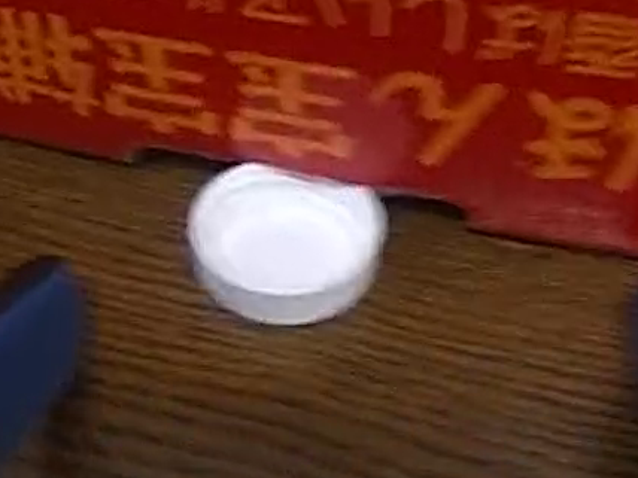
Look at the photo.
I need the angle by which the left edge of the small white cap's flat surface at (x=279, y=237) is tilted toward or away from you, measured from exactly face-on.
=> 2 deg away
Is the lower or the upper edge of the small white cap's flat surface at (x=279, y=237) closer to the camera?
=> Lower
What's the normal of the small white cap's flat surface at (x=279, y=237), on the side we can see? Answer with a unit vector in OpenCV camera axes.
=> [0.00, -0.61, -0.79]
